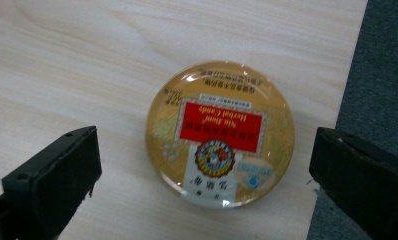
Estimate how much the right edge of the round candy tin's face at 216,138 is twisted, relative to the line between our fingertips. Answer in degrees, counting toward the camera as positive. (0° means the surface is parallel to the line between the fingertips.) 6
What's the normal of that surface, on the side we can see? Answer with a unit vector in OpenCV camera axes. x=-0.04, y=-0.06, z=-1.00
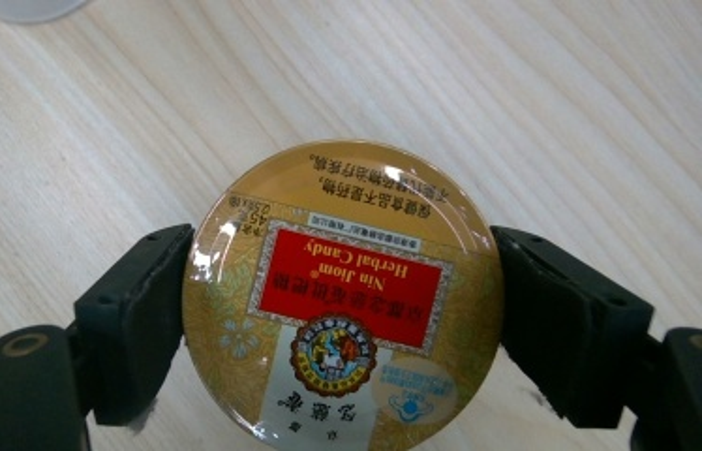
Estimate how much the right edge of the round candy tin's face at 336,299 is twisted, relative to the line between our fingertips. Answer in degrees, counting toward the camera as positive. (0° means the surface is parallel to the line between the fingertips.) -1
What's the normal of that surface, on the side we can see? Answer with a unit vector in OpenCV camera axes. x=0.14, y=0.03, z=-0.99
